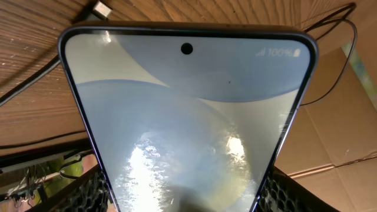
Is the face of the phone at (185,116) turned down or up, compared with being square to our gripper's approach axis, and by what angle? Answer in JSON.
{"direction": "down", "degrees": 4}

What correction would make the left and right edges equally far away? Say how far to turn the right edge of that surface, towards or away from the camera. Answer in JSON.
{"turn": "away", "degrees": 2}

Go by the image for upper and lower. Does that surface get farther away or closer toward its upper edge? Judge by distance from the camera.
Closer

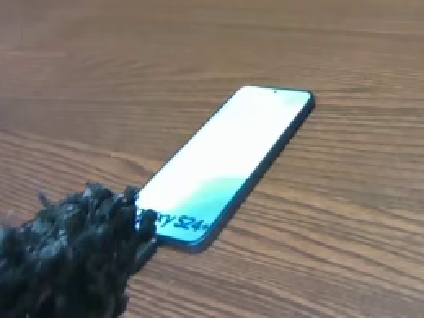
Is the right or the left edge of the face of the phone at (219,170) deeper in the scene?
Left

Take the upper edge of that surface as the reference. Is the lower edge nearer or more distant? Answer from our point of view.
Nearer

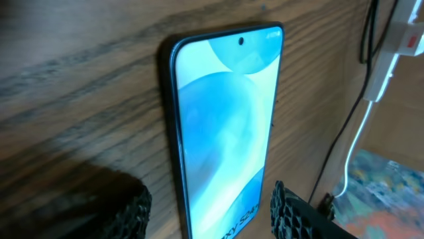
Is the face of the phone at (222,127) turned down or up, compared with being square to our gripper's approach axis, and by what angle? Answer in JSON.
{"direction": "down", "degrees": 3}

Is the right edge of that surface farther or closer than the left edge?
Farther

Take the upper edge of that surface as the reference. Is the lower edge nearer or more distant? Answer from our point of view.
More distant

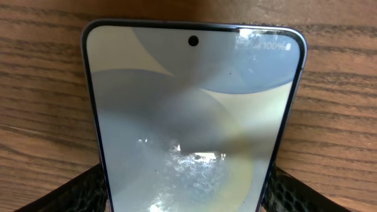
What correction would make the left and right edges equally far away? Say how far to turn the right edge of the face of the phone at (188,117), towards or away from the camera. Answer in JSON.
{"turn": "away", "degrees": 2}

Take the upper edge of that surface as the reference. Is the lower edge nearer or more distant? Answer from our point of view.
More distant

